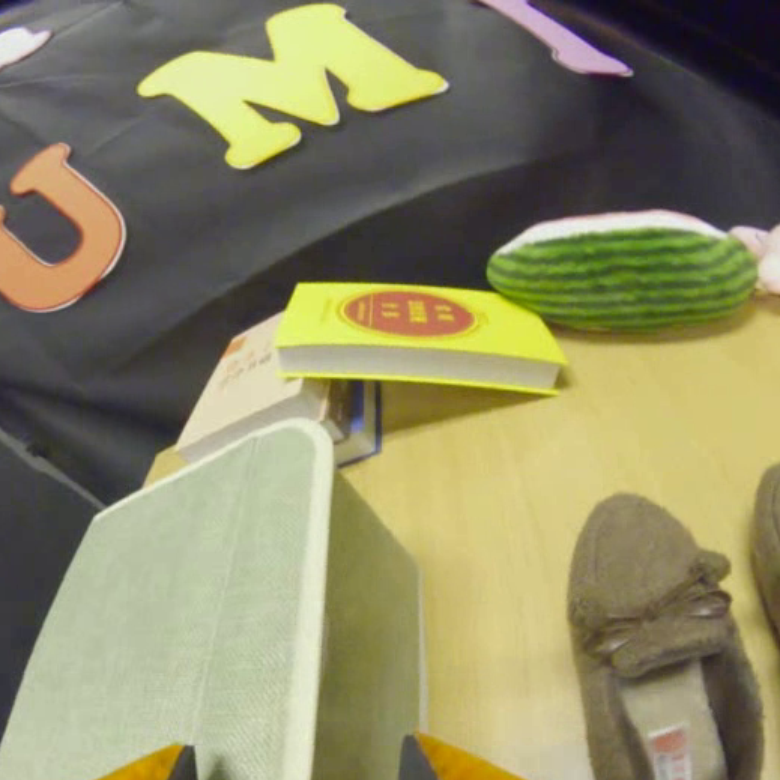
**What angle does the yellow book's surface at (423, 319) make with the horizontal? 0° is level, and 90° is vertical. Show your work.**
Normal (right, down, forward): (0.06, -0.82, -0.57)
Up: (-0.45, -0.76, -0.47)
Result: 31°.

